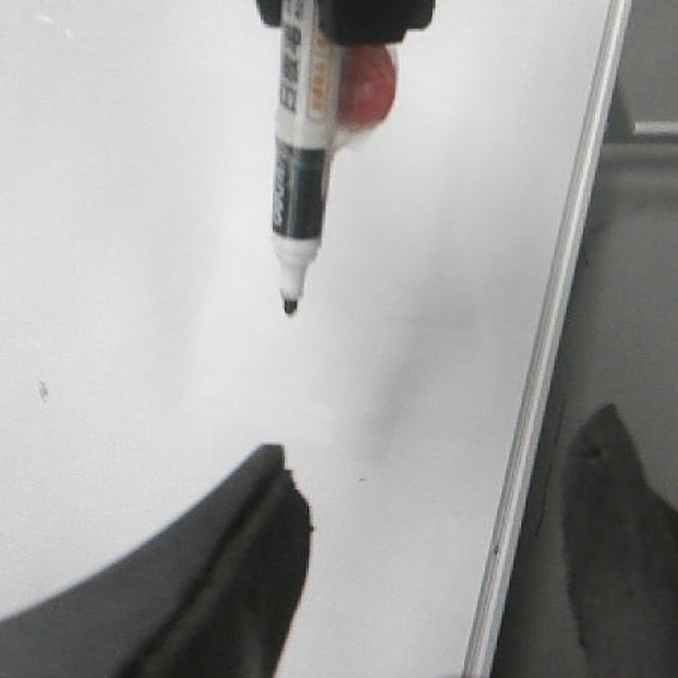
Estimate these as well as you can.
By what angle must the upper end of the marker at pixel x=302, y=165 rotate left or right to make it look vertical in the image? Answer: Turn it left by 6 deg
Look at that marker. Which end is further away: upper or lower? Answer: Lower
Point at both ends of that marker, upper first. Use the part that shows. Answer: x=318, y=1 and x=287, y=315
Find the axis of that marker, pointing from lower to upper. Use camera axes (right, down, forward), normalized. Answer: x=0.12, y=-0.76, z=-0.64
